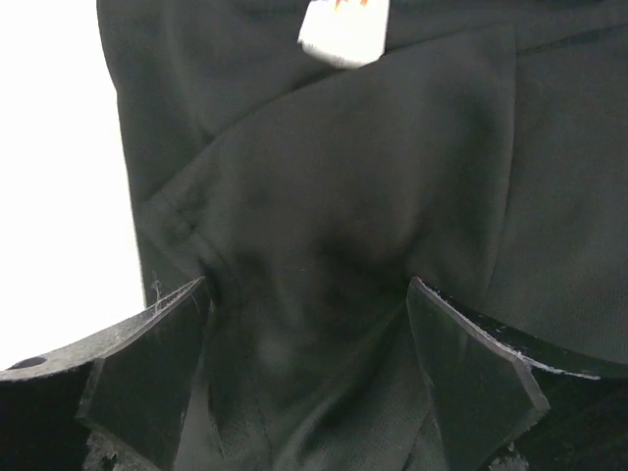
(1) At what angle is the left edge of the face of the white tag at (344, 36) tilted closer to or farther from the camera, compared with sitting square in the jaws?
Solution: farther by 6 deg
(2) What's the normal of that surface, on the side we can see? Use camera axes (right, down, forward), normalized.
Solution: x=-0.09, y=0.09, z=-0.99
